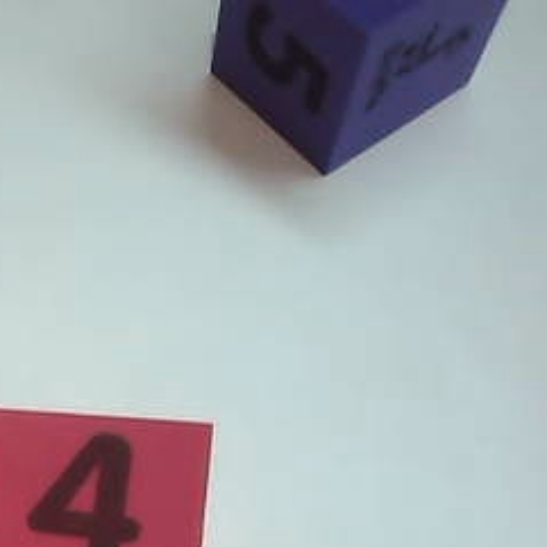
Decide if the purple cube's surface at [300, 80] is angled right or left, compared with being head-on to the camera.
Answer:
Left.
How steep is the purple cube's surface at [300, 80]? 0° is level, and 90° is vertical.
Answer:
89°.
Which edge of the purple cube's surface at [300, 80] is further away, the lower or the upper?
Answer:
The lower edge.
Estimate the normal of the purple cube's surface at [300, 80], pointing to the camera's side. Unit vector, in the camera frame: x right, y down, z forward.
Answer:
[-0.74, 0.48, -0.47]
